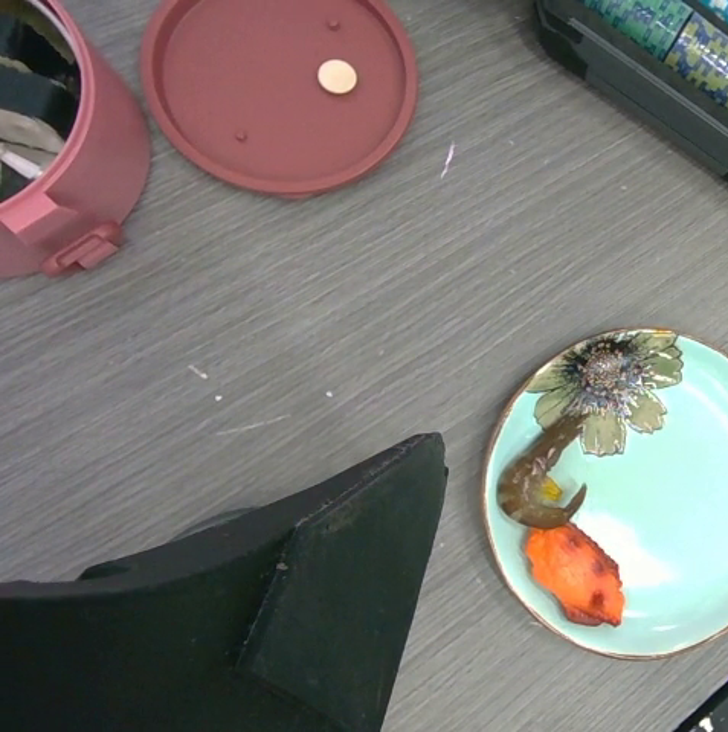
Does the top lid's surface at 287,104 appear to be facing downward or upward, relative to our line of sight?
Up.
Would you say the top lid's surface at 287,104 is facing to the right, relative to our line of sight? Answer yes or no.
No.
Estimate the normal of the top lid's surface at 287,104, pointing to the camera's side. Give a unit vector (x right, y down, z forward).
x=-0.16, y=-0.14, z=-0.98
